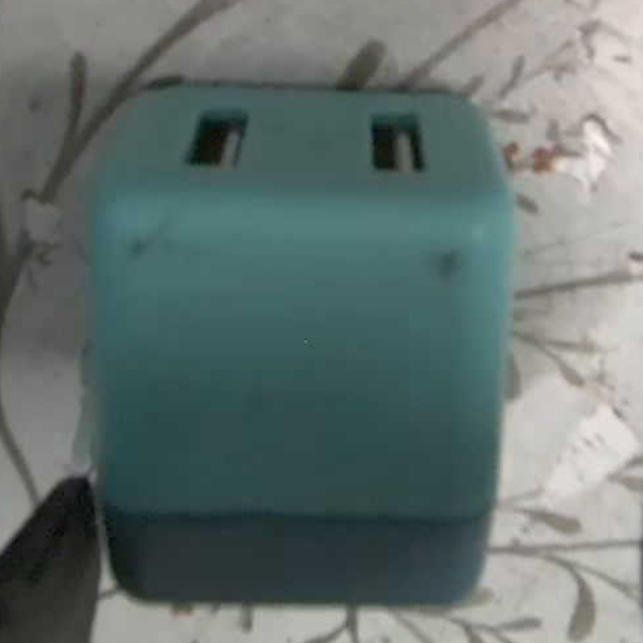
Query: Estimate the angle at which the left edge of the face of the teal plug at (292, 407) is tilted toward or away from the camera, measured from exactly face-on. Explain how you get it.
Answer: Normal (right, down, forward): (-0.03, 0.55, -0.83)
Result: 4 degrees away from the camera
